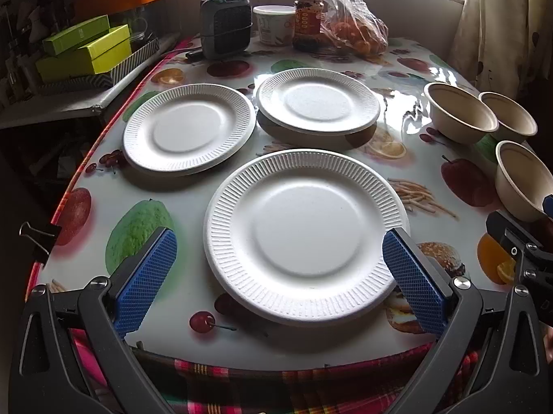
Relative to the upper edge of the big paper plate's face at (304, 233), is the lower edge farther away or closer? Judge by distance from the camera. closer
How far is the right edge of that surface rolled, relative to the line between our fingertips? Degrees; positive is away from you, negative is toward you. -1
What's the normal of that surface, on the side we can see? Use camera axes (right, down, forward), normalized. (0.00, -0.58, -0.82)
